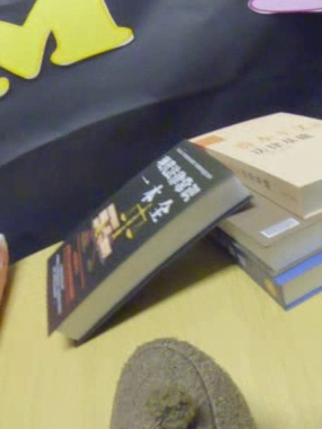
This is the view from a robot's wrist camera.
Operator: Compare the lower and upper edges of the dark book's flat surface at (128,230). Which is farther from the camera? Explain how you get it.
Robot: Normal (right, down, forward): (-0.68, -0.55, -0.49)
Result: The upper edge
